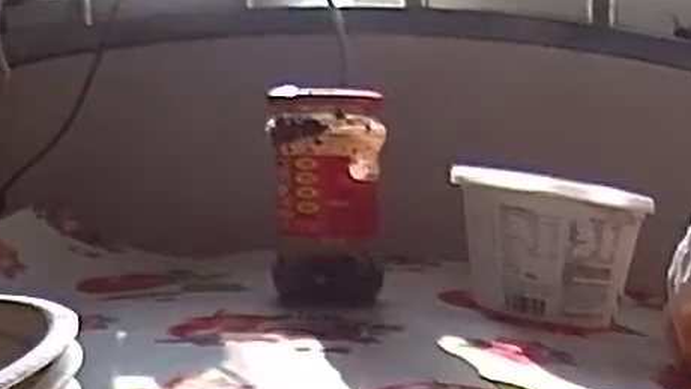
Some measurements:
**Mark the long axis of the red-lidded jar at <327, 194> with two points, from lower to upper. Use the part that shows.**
<332, 305> and <321, 85>

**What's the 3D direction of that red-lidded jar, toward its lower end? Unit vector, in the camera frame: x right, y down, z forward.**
x=0.02, y=0.99, z=0.10

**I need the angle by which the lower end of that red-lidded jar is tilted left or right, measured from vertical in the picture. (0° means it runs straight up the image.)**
3° right

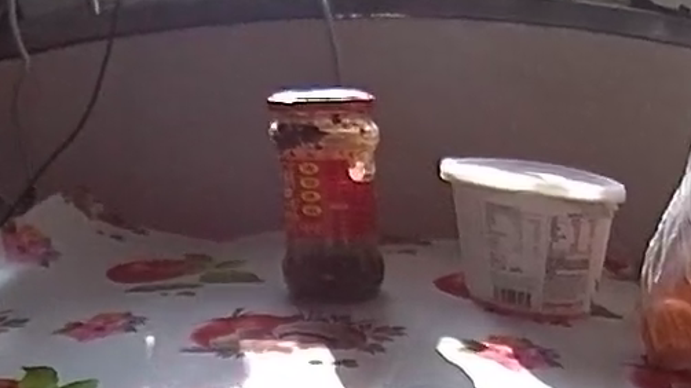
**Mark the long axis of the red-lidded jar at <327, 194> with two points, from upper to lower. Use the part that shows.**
<314, 86> and <337, 304>

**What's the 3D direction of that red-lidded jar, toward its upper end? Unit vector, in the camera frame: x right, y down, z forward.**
x=-0.06, y=-0.98, z=-0.17

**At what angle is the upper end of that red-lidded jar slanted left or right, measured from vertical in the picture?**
6° left

